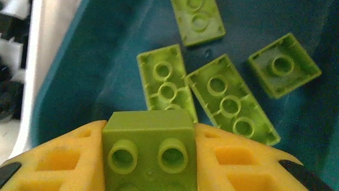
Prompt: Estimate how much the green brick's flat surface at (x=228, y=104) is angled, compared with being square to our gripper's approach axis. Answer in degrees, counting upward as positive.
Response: 34

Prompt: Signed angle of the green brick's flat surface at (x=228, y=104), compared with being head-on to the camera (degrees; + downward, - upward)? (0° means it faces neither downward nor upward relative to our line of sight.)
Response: 5

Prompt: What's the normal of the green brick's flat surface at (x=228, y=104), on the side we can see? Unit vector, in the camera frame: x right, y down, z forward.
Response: (-0.18, 0.05, -0.98)

